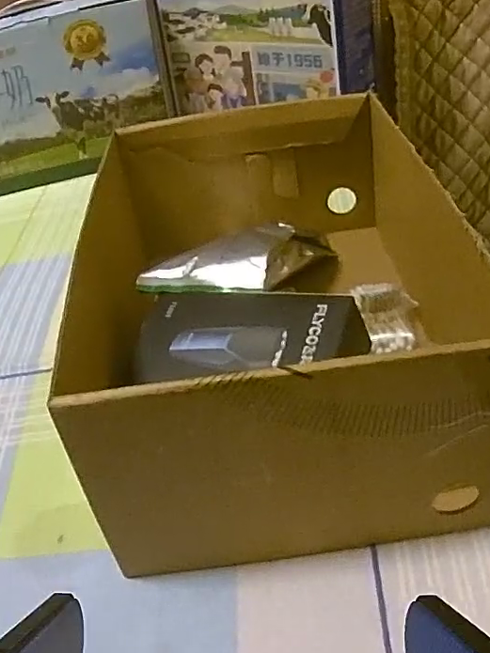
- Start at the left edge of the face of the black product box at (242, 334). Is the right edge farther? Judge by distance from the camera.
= no
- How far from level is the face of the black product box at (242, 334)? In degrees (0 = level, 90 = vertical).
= 15 degrees
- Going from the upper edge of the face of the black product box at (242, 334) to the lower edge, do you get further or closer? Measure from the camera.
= closer
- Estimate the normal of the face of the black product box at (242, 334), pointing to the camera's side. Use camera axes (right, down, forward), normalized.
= [-0.26, -0.61, -0.75]
